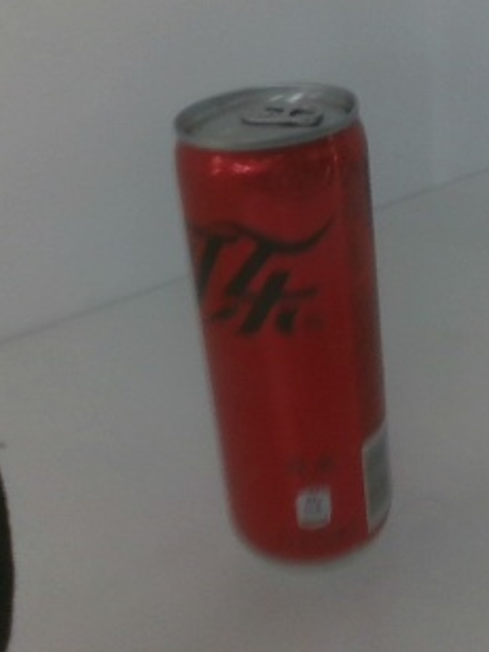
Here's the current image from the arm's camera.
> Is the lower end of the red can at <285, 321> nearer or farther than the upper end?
farther
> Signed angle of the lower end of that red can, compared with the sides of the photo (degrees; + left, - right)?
-7
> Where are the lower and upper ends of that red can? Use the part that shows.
<316, 560> and <255, 88>
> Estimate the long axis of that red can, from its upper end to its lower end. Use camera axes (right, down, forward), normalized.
[0.13, 0.82, 0.56]
